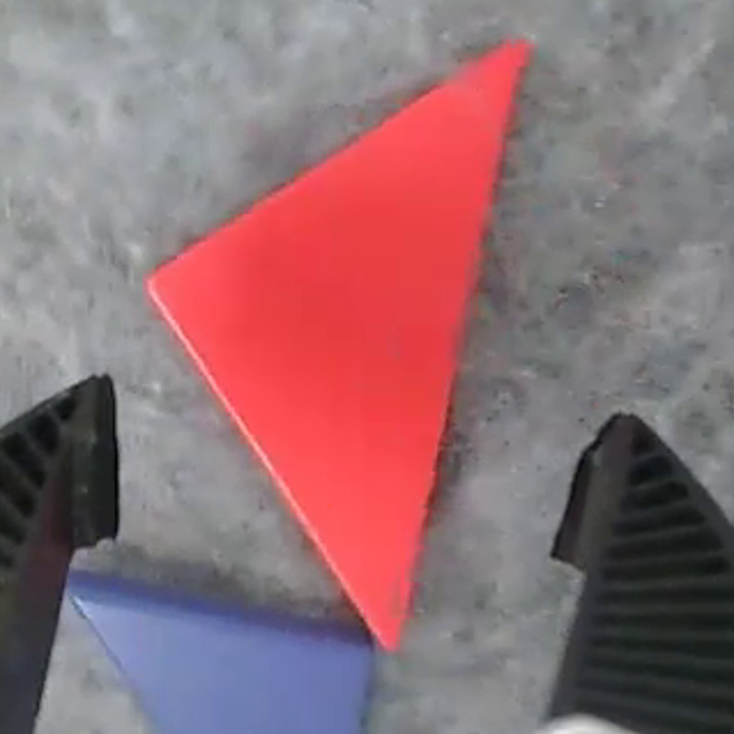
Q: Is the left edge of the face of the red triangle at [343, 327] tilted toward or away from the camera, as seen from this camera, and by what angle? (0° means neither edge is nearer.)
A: toward by 5°
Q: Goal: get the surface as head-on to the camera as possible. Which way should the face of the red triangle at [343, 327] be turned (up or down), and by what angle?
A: turn it up by 5°
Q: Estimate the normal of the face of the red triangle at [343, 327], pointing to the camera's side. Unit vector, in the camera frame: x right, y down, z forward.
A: (0.11, 0.12, -0.99)
